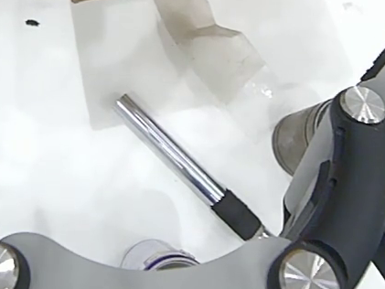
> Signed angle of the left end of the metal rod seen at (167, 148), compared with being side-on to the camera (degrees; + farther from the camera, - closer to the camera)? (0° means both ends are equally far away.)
-3
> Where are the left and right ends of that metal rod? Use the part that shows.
(117, 100) and (221, 200)
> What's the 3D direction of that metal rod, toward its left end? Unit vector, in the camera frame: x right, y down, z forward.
x=-0.74, y=-0.67, z=-0.09
